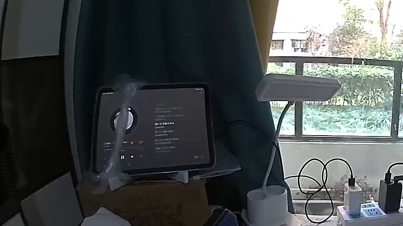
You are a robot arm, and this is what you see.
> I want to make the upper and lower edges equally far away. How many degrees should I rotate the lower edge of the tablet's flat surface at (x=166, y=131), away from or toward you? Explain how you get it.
Normal (right, down, forward): [0.06, -0.44, -0.90]
Result: Turn it 23° away from me.
